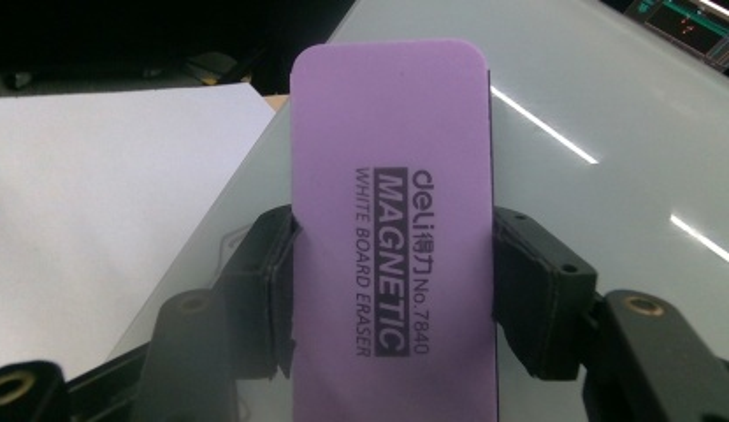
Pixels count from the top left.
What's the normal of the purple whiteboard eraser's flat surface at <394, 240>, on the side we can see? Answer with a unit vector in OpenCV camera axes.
(-0.08, -0.08, -0.99)
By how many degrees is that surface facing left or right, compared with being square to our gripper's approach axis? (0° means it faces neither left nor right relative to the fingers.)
left by 7 degrees
